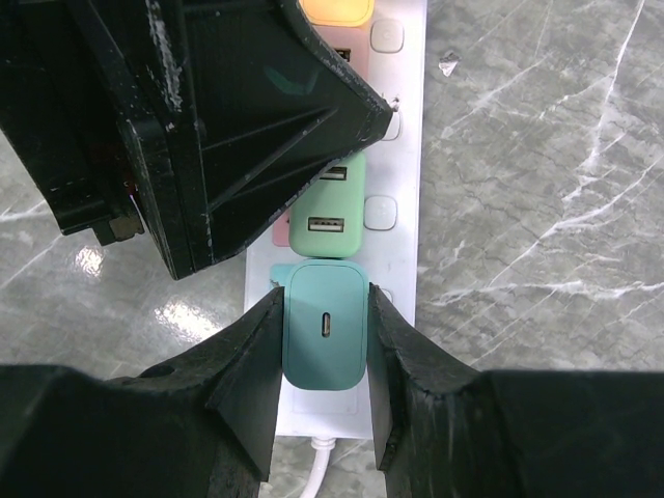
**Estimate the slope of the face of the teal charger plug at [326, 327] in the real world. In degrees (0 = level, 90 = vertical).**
4 deg

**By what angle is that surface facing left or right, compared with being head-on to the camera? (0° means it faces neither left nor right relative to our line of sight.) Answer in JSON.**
{"direction": "right", "degrees": 3}

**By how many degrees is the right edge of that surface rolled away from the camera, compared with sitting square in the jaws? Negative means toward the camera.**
5

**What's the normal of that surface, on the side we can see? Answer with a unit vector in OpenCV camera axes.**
[0.06, -0.05, -1.00]

